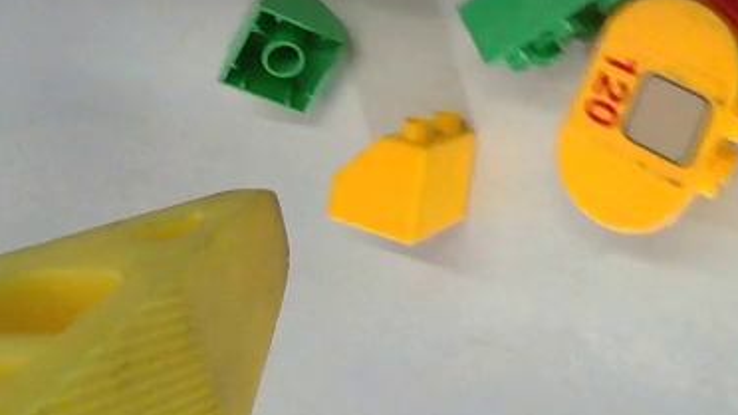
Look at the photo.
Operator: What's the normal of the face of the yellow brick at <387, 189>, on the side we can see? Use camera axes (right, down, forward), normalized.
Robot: (-0.60, 0.19, -0.78)
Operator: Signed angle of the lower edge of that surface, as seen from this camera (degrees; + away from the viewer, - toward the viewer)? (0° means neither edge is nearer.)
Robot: 12
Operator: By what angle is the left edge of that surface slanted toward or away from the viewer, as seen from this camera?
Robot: 36 degrees away
